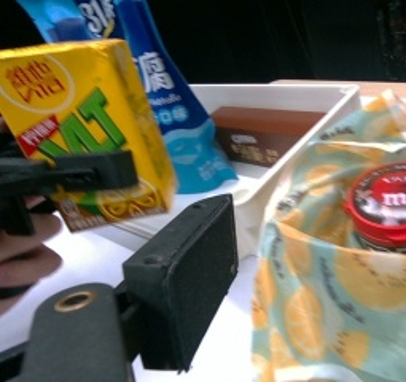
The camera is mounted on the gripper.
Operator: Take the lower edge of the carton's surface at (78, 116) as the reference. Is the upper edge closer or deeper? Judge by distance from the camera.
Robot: Closer
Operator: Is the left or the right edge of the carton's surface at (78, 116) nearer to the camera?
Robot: The right edge
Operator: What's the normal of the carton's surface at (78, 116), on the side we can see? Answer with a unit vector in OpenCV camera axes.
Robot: x=-0.14, y=0.37, z=-0.92
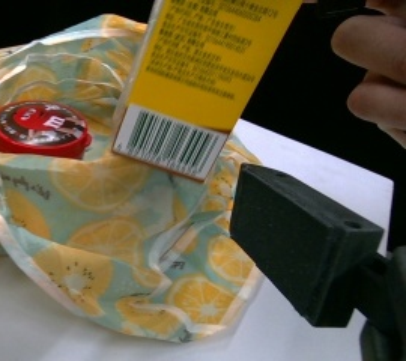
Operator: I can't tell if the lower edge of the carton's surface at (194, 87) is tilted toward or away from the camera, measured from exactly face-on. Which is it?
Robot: Away from the camera
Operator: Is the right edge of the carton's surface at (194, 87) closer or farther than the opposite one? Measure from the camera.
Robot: Farther
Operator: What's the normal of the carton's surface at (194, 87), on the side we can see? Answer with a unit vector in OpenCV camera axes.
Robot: x=0.18, y=0.41, z=-0.89
